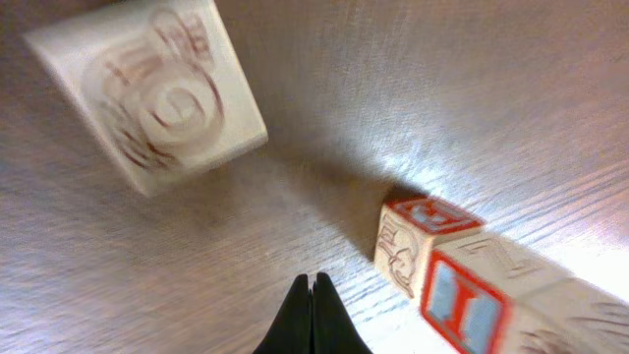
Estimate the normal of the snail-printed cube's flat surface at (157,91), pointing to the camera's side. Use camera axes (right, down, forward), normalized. x=0.40, y=0.32, z=-0.86
